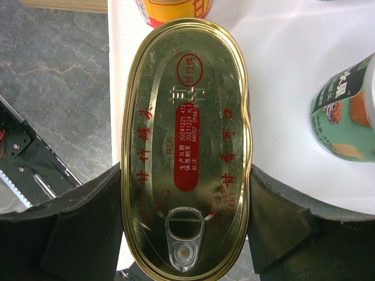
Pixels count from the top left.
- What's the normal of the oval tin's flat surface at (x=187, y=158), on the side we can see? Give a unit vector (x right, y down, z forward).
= x=-0.06, y=-0.09, z=-0.99
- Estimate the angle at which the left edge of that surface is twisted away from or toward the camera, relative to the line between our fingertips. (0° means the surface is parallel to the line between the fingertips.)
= 4° away from the camera
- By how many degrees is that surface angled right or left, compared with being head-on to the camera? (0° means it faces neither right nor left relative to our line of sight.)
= 3° left
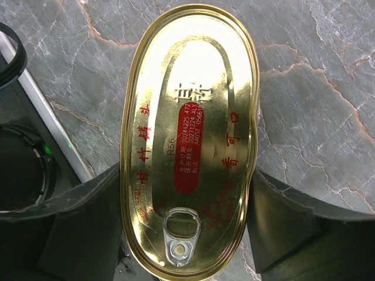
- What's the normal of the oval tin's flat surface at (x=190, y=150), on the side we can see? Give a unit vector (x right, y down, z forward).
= x=-0.07, y=0.04, z=-1.00
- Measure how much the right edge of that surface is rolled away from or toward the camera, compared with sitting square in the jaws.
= 5° toward the camera
